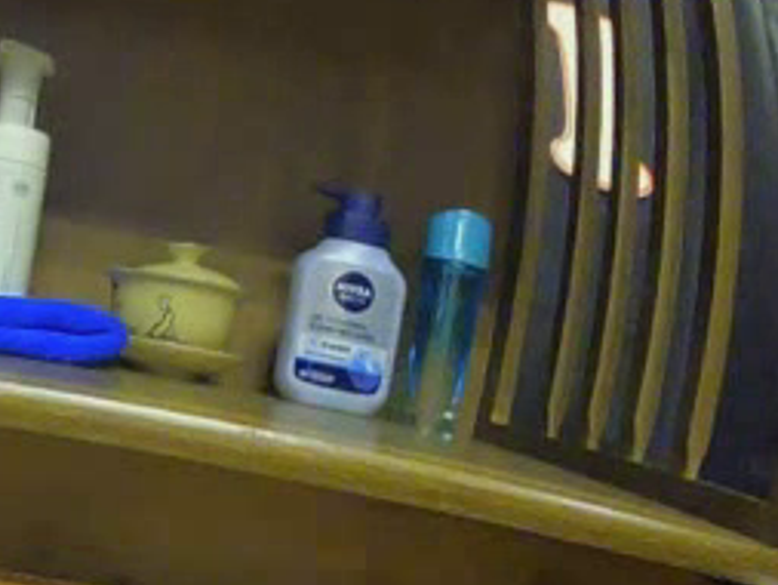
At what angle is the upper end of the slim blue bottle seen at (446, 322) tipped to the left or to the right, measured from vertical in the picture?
Right by 9°.
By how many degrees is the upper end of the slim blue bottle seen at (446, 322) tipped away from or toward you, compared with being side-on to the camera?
Away by 1°.
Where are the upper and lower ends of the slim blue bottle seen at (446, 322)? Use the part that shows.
(462, 209) and (425, 435)
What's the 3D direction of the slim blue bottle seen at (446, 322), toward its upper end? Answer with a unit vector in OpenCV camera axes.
x=0.17, y=-0.98, z=0.04
